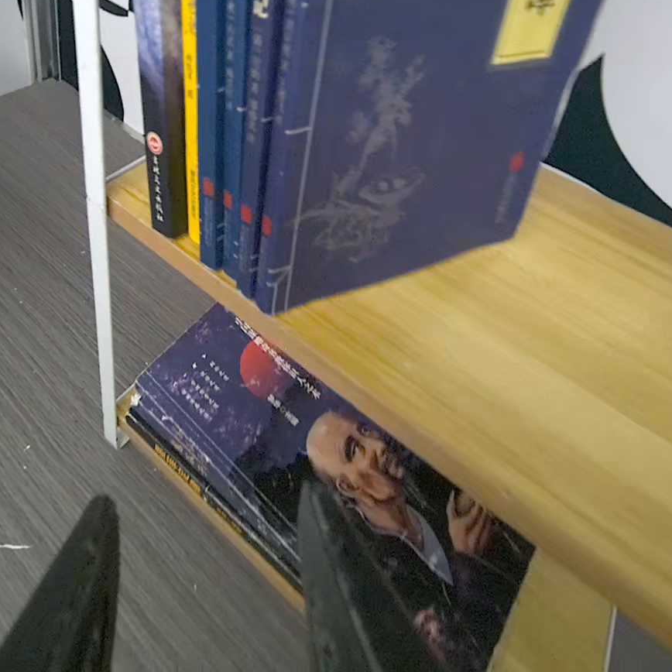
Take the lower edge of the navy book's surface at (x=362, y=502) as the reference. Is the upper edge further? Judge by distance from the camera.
Yes.
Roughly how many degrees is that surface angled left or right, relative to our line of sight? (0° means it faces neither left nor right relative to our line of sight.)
Right by 18 degrees.
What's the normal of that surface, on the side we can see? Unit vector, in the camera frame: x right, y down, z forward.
x=0.25, y=-0.55, z=-0.80
